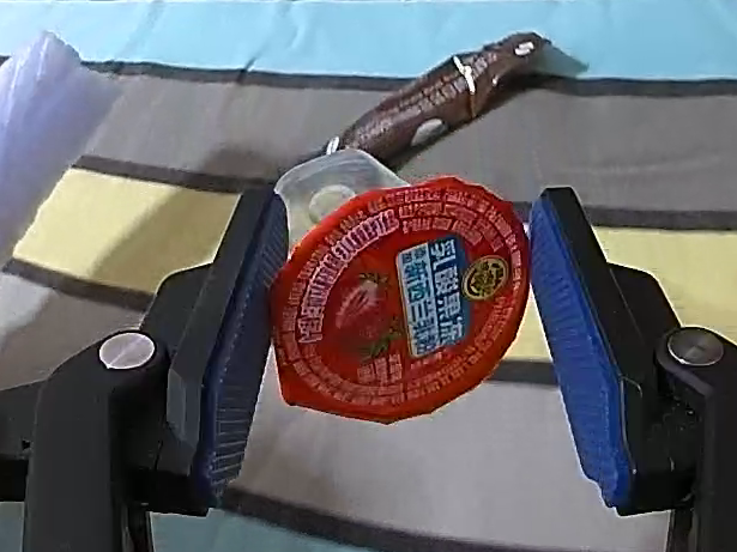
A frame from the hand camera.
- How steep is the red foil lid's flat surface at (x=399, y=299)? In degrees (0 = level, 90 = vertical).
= 59°
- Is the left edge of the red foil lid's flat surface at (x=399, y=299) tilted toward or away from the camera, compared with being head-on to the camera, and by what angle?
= 21° toward
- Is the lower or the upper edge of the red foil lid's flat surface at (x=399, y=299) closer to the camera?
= upper
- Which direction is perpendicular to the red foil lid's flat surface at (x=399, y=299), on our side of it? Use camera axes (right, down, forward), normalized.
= (0.30, 0.35, -0.89)
